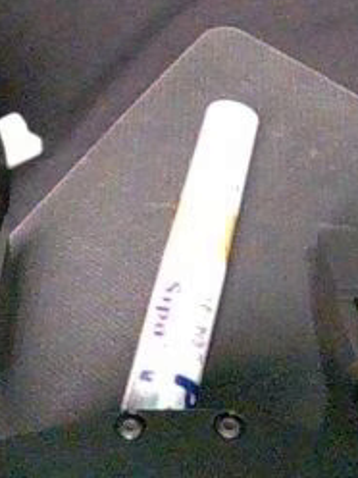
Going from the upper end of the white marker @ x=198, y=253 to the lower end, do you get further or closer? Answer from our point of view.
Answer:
Closer.
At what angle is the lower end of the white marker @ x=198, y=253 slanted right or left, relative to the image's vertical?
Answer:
Left by 16 degrees.
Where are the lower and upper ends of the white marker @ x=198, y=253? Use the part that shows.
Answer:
x=152, y=419 and x=240, y=103
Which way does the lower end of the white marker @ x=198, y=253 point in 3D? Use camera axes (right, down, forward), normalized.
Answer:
[-0.27, 0.86, -0.43]
